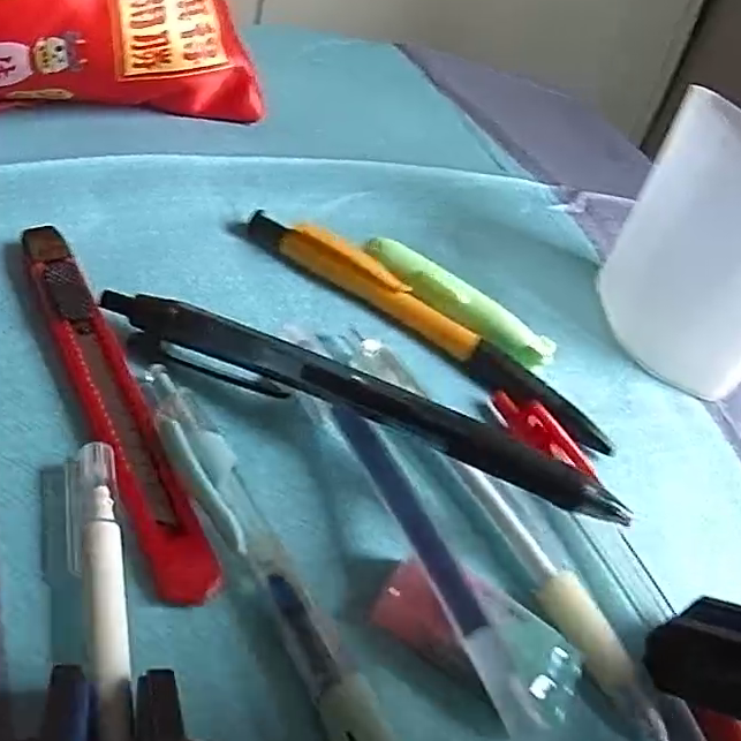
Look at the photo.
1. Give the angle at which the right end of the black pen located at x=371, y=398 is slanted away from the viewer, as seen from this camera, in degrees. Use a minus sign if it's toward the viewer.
-10
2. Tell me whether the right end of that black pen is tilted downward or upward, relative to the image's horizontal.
Down
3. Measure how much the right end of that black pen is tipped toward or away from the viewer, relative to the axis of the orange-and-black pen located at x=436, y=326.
1 deg toward
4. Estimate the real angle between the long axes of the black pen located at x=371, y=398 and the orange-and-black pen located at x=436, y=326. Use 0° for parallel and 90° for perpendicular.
12 deg
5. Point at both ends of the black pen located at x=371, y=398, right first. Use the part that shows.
x=630, y=518 and x=100, y=297
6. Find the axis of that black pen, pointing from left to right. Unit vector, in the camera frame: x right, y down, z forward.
(0.92, 0.35, -0.16)
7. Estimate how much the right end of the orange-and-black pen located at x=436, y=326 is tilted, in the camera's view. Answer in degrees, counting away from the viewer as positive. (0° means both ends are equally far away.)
-6
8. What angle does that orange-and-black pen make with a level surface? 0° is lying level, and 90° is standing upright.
0 deg
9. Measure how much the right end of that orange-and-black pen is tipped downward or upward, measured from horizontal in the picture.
33 deg down
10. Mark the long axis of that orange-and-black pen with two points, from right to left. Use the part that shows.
x=610, y=452 and x=251, y=217
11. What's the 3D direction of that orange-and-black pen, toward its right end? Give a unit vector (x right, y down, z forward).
(0.83, 0.54, -0.15)
